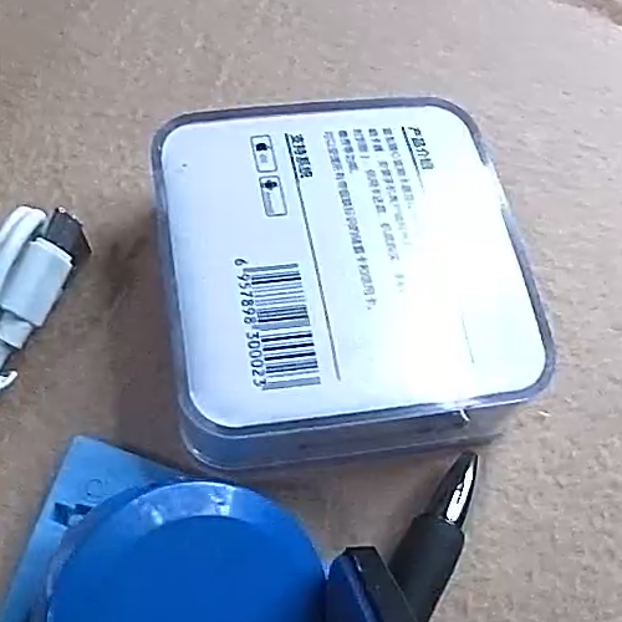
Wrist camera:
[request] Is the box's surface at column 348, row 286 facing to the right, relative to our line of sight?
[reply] Yes.
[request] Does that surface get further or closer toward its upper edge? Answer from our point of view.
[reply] Further.
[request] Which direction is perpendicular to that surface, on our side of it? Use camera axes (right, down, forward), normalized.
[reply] [0.11, -0.44, -0.89]
